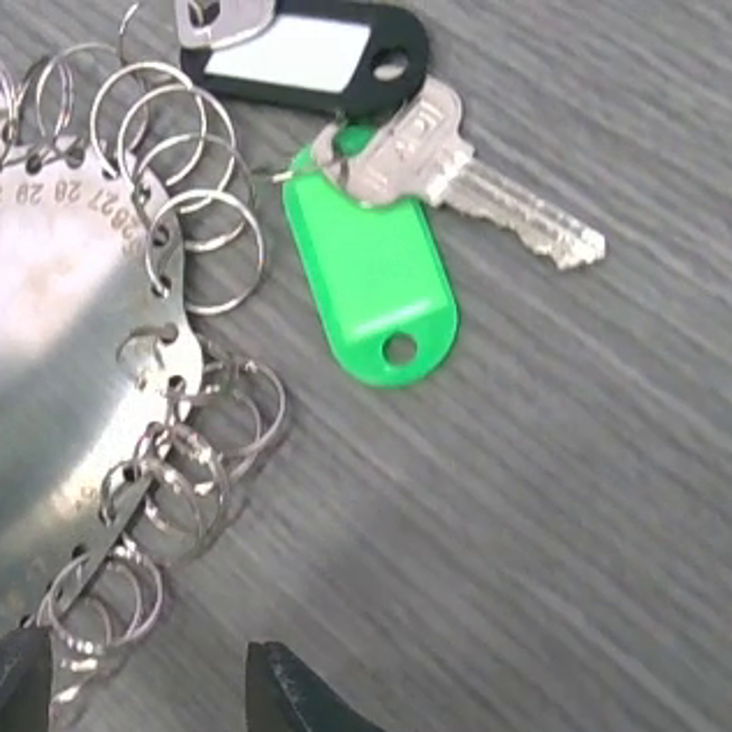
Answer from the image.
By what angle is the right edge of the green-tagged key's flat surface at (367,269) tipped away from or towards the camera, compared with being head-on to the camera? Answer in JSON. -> {"direction": "towards", "degrees": 11}
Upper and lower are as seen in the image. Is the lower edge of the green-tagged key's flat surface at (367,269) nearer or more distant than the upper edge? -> nearer
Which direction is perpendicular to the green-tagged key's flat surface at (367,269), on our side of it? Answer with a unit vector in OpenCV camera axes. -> x=-0.17, y=-0.26, z=-0.95
